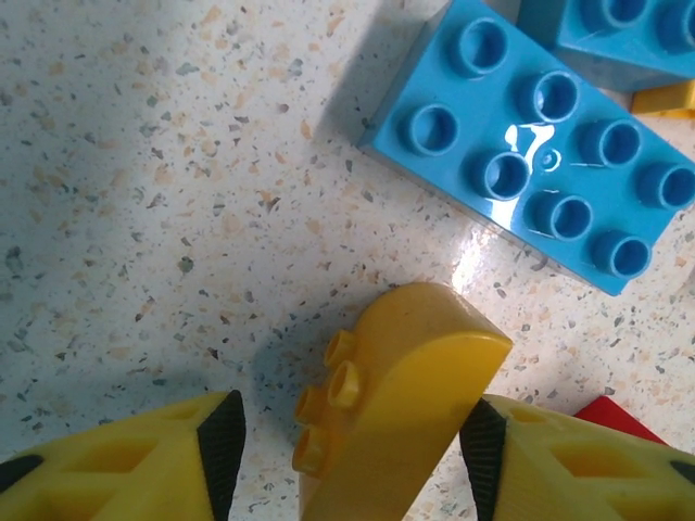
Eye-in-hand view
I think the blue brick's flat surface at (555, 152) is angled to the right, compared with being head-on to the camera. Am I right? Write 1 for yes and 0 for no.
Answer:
1
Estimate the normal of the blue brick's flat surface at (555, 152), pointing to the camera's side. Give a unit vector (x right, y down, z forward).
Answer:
(0.12, 0.24, -0.96)
